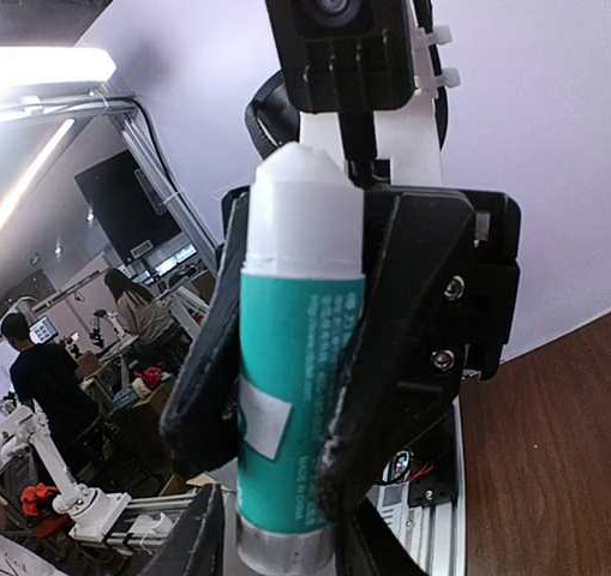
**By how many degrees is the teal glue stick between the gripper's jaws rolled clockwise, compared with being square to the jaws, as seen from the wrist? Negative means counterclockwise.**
7

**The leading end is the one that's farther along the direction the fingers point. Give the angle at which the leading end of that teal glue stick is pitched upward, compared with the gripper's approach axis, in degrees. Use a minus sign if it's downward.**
70

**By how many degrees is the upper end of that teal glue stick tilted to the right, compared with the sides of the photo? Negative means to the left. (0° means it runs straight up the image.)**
6

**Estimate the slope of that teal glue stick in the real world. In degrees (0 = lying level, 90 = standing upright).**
51 degrees

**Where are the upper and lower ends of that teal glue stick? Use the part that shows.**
(311, 144) and (267, 574)

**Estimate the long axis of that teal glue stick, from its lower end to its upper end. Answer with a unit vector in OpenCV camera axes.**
[0.09, -0.99, -0.07]

